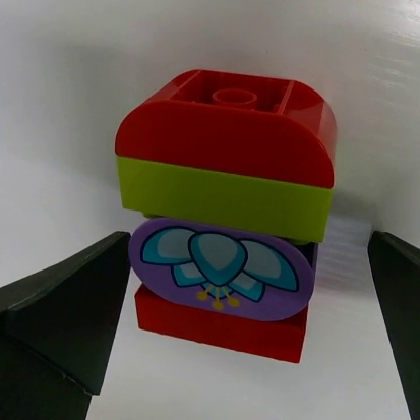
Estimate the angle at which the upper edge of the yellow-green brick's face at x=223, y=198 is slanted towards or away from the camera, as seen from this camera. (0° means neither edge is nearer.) 33° towards
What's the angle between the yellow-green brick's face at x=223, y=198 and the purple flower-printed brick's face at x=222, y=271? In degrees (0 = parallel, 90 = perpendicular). 1°
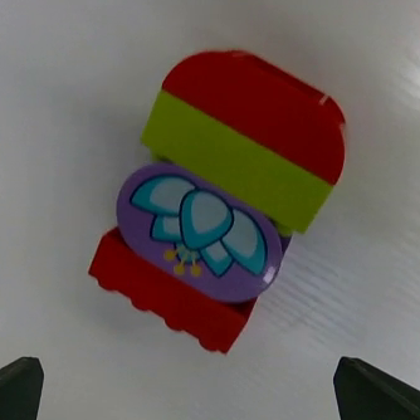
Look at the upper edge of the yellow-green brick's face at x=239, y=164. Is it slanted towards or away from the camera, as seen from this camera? towards
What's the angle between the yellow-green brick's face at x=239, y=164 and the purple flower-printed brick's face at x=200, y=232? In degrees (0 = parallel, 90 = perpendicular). 2°
